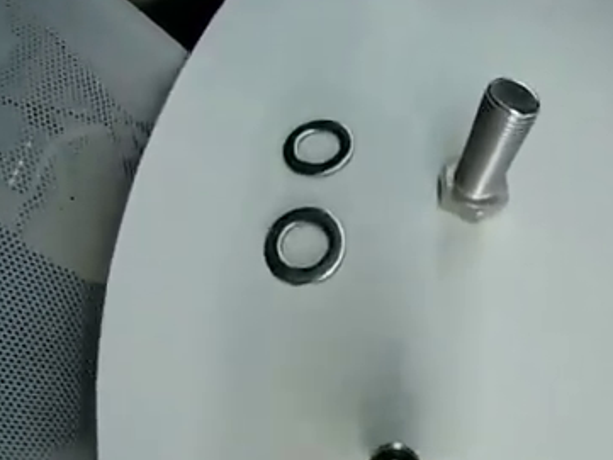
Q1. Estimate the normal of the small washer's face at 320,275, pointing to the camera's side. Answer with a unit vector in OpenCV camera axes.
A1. [-0.18, -0.41, -0.90]

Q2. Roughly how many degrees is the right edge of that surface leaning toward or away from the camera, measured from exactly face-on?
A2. toward the camera by 9°

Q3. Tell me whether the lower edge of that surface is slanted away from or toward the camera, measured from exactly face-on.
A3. toward the camera

